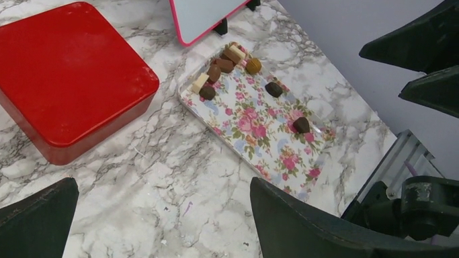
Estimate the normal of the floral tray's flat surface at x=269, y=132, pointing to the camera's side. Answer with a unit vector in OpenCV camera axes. (0.49, -0.43, -0.75)
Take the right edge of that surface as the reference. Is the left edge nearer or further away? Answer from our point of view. nearer
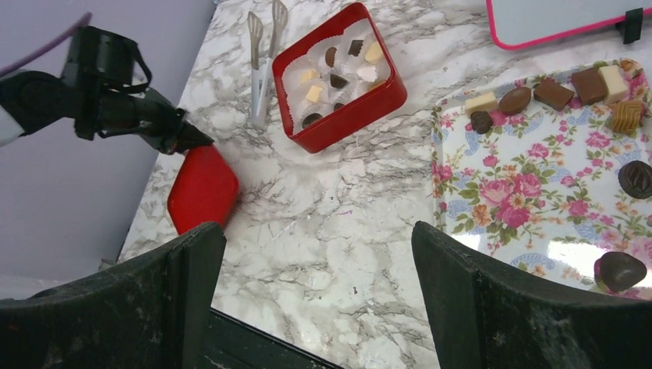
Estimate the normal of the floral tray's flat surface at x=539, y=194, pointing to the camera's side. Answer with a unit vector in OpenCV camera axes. (-0.51, -0.32, -0.79)
